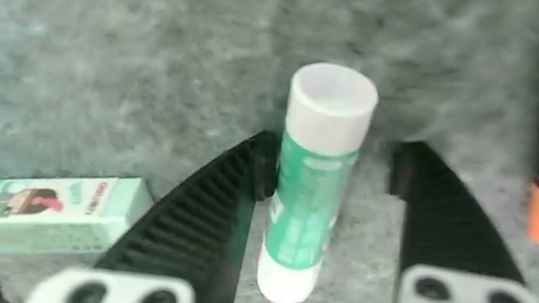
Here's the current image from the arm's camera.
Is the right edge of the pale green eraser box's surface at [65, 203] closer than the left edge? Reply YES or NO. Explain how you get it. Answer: Normal (right, down, forward): x=-0.08, y=-0.71, z=-0.70
Result: YES
